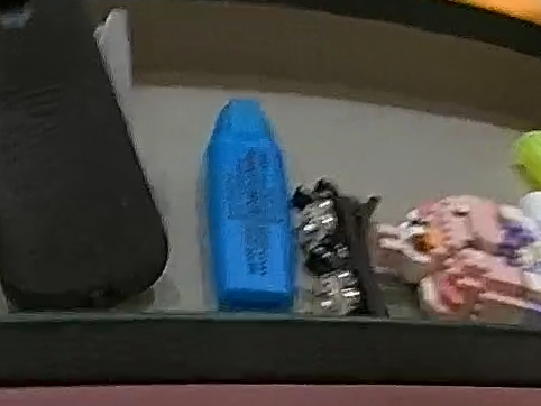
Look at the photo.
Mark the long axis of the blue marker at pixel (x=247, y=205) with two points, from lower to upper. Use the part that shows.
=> (x=251, y=313) and (x=241, y=98)
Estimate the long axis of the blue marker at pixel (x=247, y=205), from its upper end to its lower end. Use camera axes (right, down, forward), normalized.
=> (0.05, 0.62, -0.78)
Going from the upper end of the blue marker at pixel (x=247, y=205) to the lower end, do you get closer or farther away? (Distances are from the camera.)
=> closer
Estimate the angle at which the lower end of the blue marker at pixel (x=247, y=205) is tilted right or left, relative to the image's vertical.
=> right by 3°
